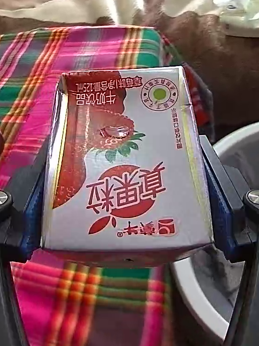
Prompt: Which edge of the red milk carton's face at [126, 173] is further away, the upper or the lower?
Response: Upper.

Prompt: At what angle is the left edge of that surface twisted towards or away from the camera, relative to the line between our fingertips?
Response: Away by 4 deg.

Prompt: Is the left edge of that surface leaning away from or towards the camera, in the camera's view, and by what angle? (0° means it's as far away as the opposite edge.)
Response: Away by 3 deg.

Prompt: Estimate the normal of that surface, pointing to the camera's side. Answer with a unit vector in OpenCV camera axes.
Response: [-0.05, -0.40, -0.92]

